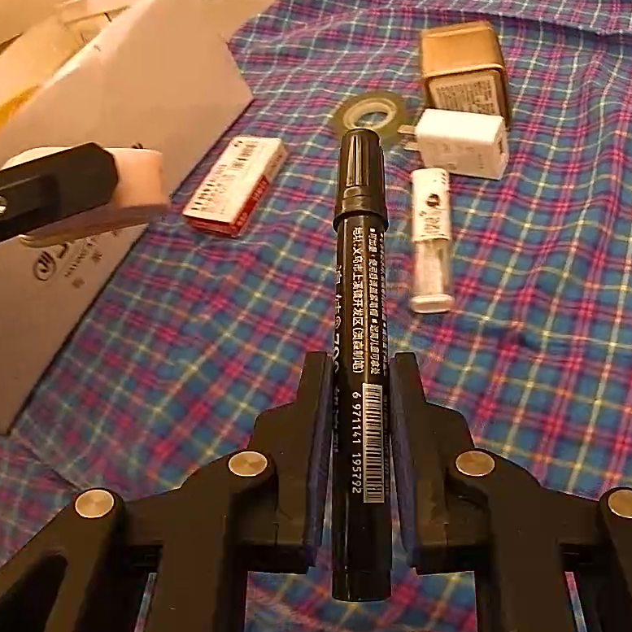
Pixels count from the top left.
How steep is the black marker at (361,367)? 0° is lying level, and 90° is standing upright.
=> 7 degrees
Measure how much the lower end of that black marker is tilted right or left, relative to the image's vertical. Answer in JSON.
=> {"direction": "none", "degrees": 0}
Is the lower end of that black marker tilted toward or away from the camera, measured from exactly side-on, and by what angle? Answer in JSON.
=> {"direction": "toward", "degrees": 21}
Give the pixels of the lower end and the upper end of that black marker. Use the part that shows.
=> (361,602) and (361,128)
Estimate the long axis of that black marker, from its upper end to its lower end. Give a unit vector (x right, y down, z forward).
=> x=-0.04, y=0.92, z=-0.38
